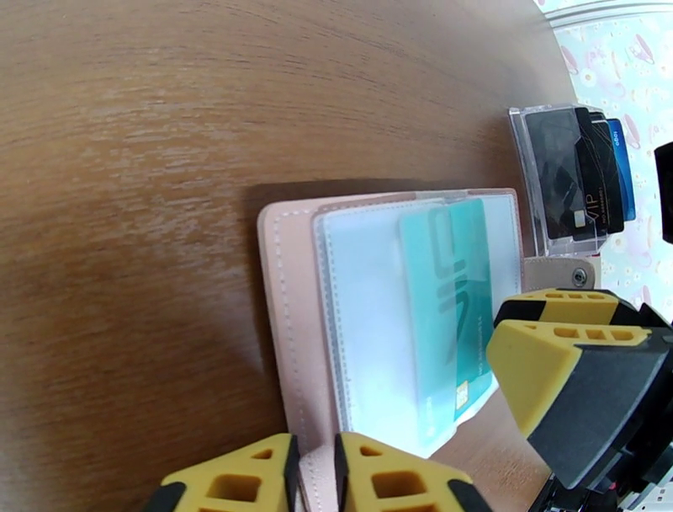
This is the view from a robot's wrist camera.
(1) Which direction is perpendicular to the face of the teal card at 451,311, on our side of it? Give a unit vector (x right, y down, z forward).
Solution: (0.60, -0.02, -0.80)
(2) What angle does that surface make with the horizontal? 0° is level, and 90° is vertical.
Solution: 2 deg
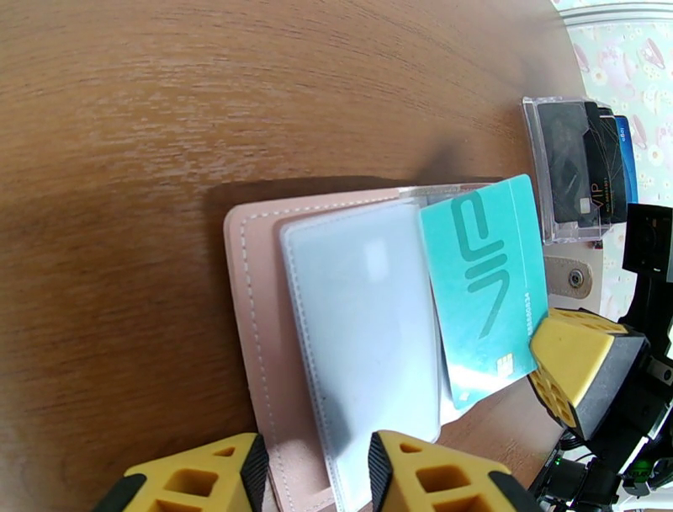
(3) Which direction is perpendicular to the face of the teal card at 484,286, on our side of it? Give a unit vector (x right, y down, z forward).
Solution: (0.27, 0.14, -0.95)
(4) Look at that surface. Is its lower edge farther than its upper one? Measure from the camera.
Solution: yes
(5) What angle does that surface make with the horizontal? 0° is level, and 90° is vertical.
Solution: 23 deg
